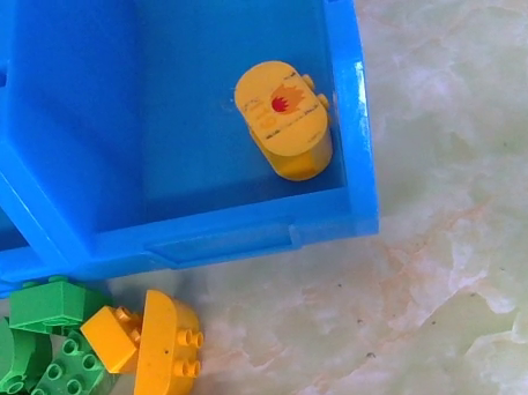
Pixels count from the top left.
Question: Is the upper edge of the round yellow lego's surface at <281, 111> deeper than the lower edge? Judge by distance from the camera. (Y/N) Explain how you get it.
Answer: Normal (right, down, forward): (-0.23, -0.38, -0.90)
Result: Y

